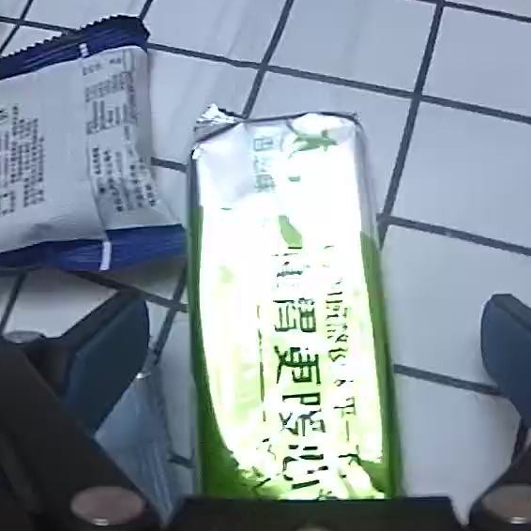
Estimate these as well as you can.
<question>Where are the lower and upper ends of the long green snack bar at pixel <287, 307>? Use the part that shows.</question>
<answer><299, 507> and <278, 104></answer>
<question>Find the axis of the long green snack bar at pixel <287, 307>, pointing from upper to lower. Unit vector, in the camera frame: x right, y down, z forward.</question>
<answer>[0.03, 0.94, -0.34]</answer>
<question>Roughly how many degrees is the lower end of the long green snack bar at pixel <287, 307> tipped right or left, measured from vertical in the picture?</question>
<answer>Right by 3 deg.</answer>
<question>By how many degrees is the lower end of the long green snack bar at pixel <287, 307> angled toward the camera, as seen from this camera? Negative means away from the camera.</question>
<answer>18</answer>
